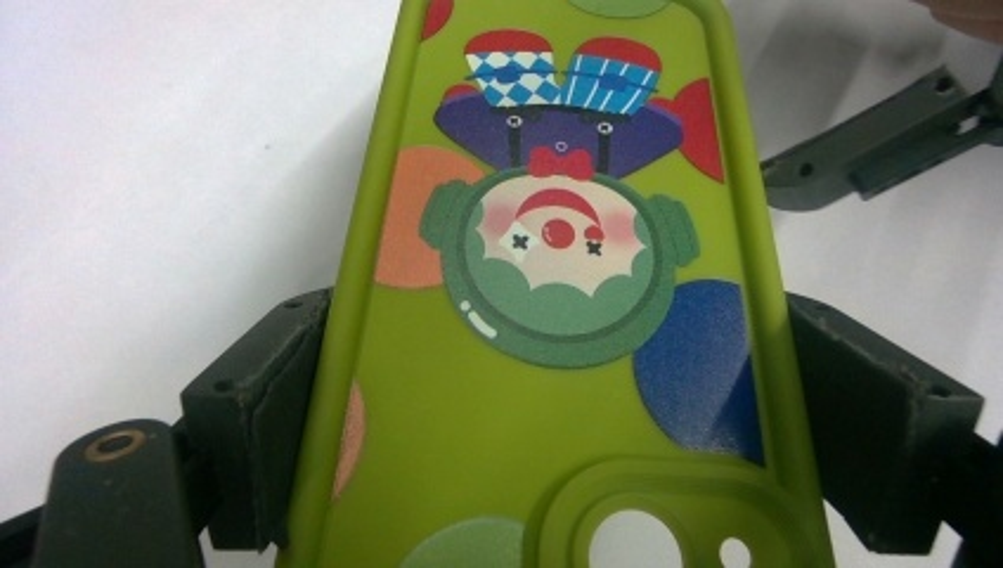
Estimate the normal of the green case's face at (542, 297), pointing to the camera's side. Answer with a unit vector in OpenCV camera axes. (0.02, -0.42, -0.91)
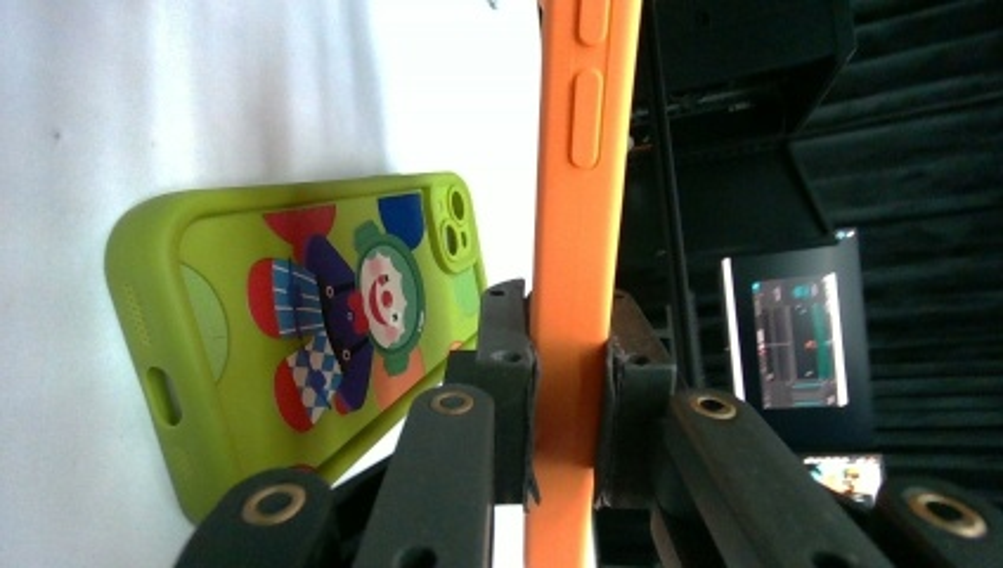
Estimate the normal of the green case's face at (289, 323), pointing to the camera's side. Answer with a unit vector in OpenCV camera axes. (0.94, -0.11, -0.34)
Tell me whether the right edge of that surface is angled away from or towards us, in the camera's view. Away
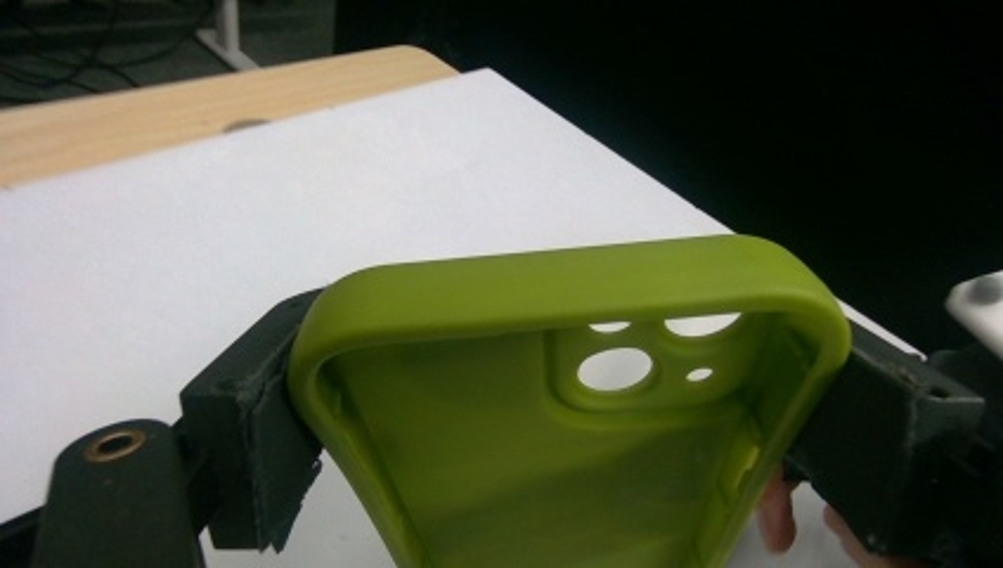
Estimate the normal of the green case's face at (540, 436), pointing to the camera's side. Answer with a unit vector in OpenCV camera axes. (0.07, 0.60, -0.80)
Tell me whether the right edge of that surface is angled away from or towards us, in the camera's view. Away
